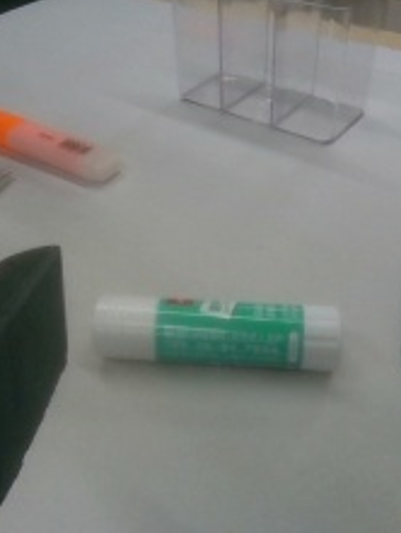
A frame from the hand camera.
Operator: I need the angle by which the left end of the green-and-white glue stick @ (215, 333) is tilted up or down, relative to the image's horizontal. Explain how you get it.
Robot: Ends: left (92, 327); right (341, 340)
Result: 3 degrees up
